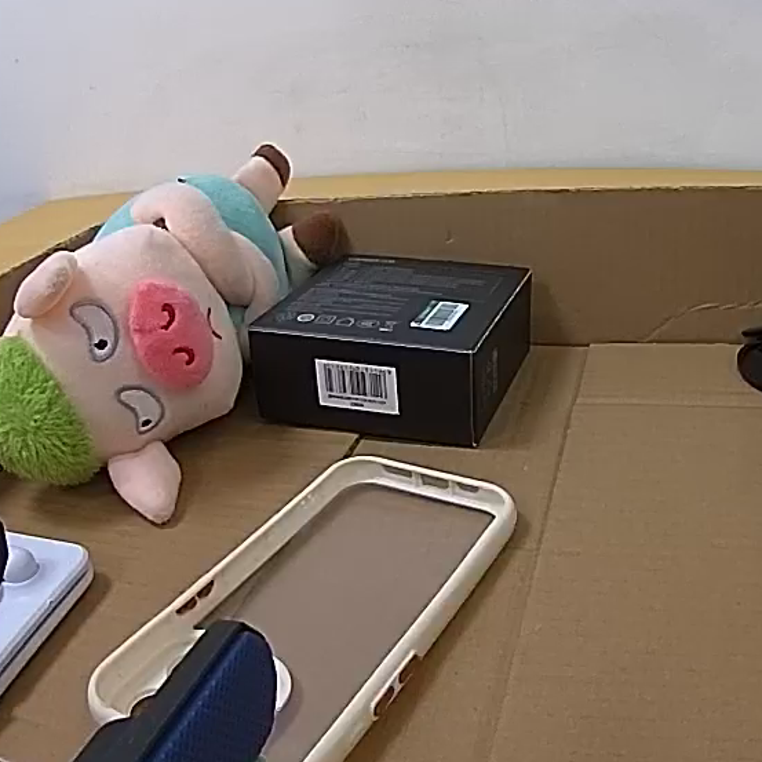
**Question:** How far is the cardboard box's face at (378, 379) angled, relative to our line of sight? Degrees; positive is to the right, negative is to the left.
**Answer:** -24

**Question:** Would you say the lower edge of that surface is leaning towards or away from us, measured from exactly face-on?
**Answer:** away

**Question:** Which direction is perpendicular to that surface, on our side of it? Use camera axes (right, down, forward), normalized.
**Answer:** (-0.37, 0.40, -0.84)

